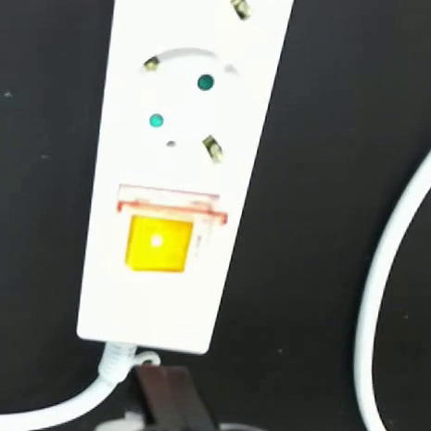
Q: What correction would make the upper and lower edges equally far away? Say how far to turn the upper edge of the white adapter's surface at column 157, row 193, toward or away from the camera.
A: turn it away from the camera by 17°
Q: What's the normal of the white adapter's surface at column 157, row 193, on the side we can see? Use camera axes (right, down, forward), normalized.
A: (0.06, 0.32, -0.95)
